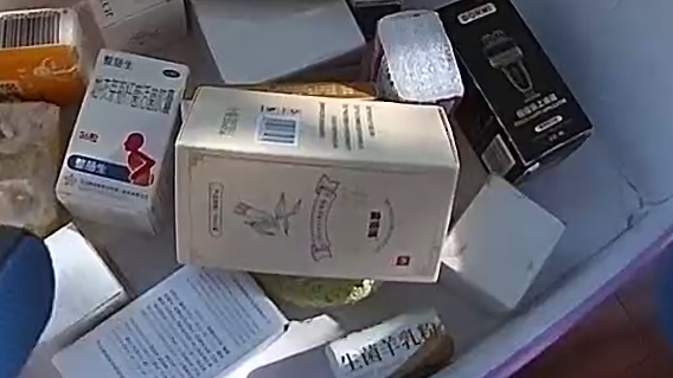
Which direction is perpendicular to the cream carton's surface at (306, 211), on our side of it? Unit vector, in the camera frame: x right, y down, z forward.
[0.02, 0.50, -0.86]
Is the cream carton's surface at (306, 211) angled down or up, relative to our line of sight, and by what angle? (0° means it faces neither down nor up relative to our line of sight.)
32 degrees down
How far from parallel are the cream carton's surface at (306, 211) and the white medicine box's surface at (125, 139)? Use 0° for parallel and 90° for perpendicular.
48 degrees
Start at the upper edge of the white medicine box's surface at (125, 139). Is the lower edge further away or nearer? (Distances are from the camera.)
nearer
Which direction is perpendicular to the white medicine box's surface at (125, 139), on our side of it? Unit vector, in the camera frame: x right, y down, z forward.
[0.09, -0.31, -0.95]
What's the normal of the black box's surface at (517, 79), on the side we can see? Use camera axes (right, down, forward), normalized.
[0.09, -0.31, -0.95]
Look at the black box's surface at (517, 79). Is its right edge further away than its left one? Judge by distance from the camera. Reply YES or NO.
YES
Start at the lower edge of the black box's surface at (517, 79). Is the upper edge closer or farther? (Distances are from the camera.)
farther
